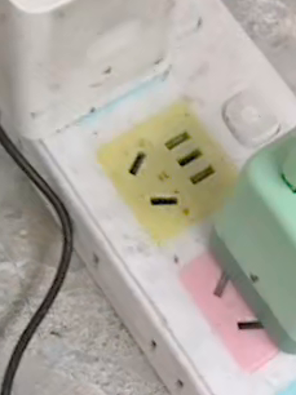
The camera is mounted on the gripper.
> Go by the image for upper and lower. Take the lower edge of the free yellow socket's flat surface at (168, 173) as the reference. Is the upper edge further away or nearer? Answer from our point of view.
further away
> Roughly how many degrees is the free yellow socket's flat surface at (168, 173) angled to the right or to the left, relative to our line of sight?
8 degrees right
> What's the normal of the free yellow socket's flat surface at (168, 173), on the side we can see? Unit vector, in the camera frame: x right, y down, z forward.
(0.10, -0.43, -0.90)
